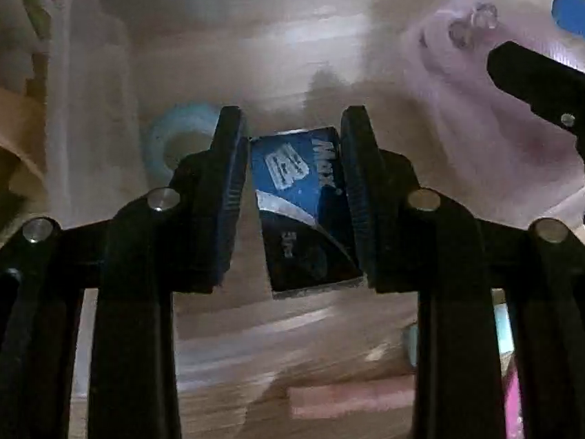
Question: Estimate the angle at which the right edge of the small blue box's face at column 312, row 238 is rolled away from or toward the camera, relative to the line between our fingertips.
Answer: Toward by 2 degrees.

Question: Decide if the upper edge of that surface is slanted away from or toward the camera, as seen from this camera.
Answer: Away.

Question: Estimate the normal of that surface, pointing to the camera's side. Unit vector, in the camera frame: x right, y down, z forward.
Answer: x=-0.03, y=-0.22, z=-0.98

